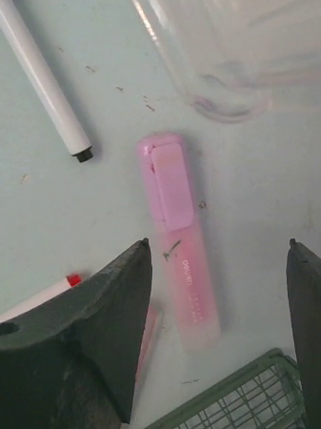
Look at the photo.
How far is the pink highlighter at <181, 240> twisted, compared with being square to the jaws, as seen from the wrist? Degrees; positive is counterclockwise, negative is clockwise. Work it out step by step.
Ends: upper <157, 135>; lower <206, 348>
Axis, lower to upper (right, down, forward): [-0.22, -0.91, -0.35]
Fingers: [0.09, -0.80, 0.60]
Result: 11
